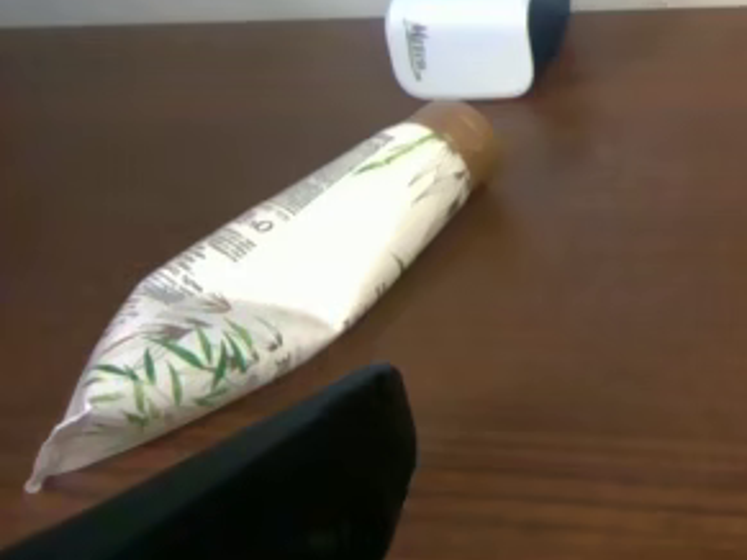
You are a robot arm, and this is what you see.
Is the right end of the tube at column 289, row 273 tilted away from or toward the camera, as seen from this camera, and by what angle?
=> away from the camera by 24°
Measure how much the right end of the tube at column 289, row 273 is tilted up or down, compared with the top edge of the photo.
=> up by 37°
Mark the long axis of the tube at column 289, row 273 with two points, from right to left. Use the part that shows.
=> column 486, row 121 and column 16, row 480
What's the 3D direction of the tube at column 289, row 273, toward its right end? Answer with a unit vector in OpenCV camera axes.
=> x=0.66, y=-0.61, z=0.44
